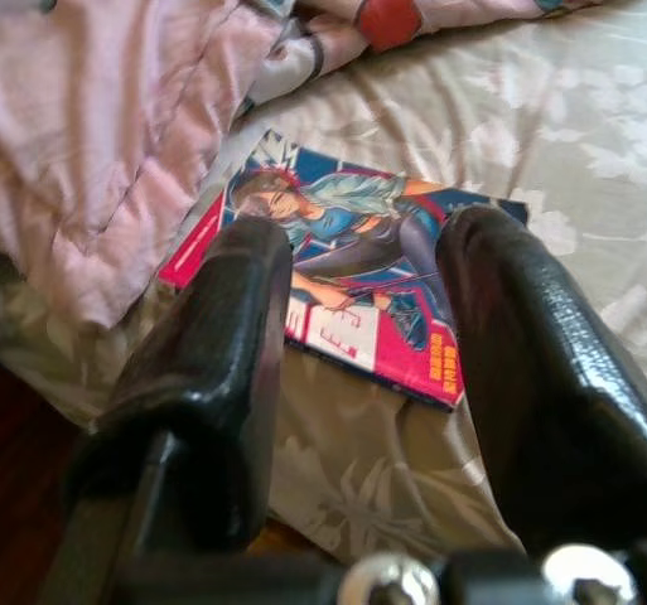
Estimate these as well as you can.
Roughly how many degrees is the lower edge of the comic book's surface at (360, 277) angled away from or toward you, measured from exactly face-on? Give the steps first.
Normal (right, down, forward): x=-0.10, y=-0.52, z=-0.85
Result: Toward by 34 degrees
